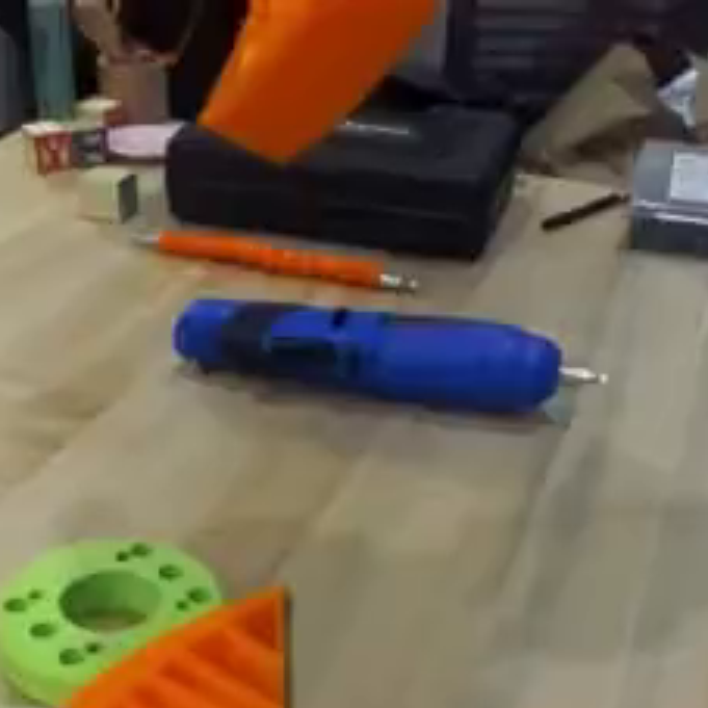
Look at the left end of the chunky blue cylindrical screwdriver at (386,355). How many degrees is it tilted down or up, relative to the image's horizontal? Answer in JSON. {"direction": "up", "degrees": 8}
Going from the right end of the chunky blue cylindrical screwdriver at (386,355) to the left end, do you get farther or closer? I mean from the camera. farther
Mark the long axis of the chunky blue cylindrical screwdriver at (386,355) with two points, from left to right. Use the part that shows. (176,325) and (602,386)
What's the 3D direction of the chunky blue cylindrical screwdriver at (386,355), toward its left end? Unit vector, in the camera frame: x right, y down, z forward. [-0.97, -0.14, 0.20]
